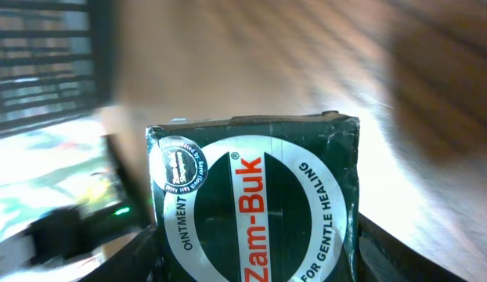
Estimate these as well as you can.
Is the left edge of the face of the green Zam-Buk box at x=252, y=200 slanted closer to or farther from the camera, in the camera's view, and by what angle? 3 degrees farther
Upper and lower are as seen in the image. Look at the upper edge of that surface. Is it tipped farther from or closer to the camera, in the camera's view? Closer
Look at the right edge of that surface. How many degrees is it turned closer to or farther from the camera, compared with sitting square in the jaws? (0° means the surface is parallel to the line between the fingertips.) 3 degrees closer
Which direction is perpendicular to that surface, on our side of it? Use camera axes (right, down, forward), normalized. x=-0.08, y=0.11, z=-0.99
